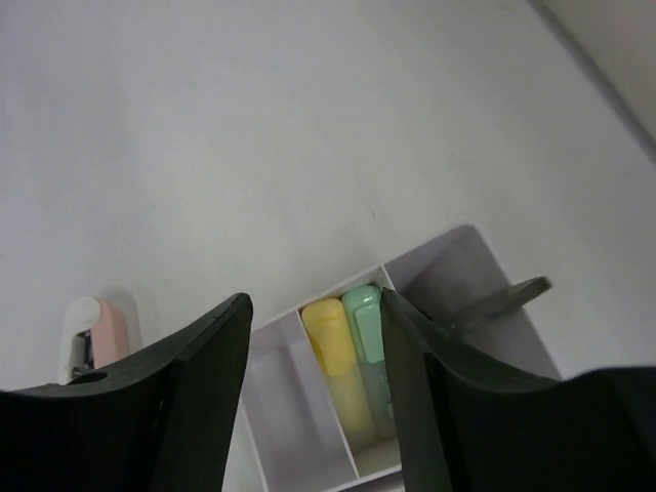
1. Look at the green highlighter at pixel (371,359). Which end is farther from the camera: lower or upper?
lower
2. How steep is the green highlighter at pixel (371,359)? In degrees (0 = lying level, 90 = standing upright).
47 degrees
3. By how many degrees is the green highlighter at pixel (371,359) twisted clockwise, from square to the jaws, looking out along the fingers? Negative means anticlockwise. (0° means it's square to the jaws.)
-11
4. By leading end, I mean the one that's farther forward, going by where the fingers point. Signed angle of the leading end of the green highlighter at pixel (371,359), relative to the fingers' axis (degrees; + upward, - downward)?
66
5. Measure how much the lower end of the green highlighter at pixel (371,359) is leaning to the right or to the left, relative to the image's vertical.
right by 11 degrees
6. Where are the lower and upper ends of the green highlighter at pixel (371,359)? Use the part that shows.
(386,438) and (358,287)
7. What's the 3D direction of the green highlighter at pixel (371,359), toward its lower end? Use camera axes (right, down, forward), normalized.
[0.19, 0.88, 0.43]
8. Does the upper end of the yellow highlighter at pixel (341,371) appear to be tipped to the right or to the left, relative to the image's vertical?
left
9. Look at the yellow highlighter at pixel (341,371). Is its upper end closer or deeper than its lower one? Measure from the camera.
closer
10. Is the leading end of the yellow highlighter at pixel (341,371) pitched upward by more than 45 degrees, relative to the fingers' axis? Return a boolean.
true
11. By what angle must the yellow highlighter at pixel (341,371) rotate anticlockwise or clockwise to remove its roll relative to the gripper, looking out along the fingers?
turn it clockwise by 15 degrees
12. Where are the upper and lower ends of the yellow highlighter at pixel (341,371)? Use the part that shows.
(320,301) and (365,447)
